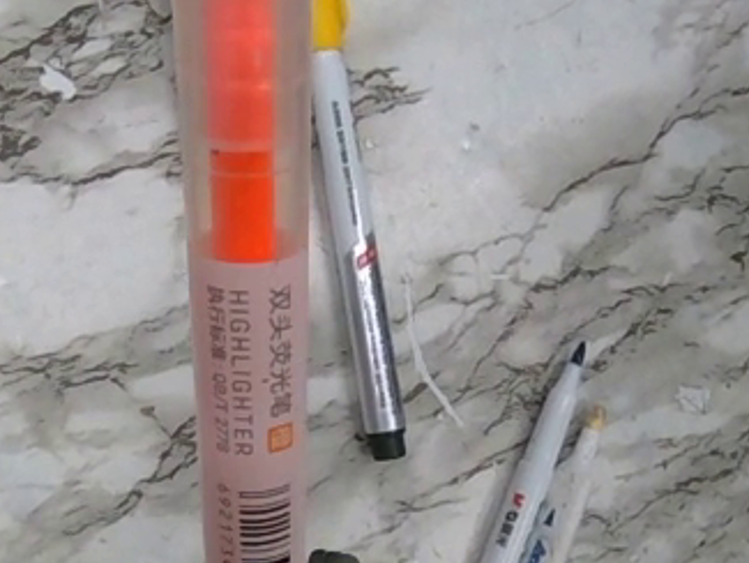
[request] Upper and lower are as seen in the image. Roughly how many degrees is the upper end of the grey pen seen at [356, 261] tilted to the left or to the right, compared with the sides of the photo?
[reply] To the left by 9 deg
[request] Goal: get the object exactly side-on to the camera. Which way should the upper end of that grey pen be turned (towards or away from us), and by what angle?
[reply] Turn it towards us by 4 deg
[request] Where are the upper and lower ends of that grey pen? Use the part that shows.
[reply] [322, 49] and [389, 460]
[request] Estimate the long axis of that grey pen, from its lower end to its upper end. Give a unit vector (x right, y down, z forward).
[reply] [-0.16, -0.99, 0.04]
